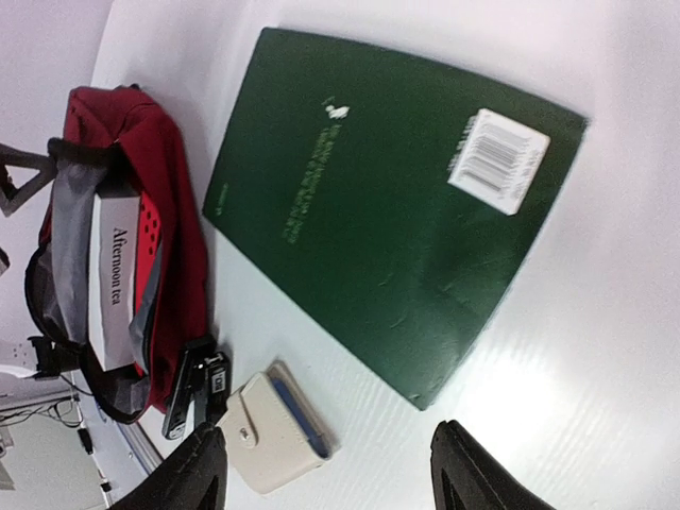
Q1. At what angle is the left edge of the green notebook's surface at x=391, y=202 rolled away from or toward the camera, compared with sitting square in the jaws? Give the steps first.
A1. Normal (right, down, forward): x=-0.61, y=0.05, z=-0.79
Line between the fingertips: x=1.00, y=-0.01, z=0.02
Result: 39 degrees away

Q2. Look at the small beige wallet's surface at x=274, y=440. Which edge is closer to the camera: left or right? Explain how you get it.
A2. Normal (right, down, forward): x=-0.60, y=0.05, z=-0.80
Result: right

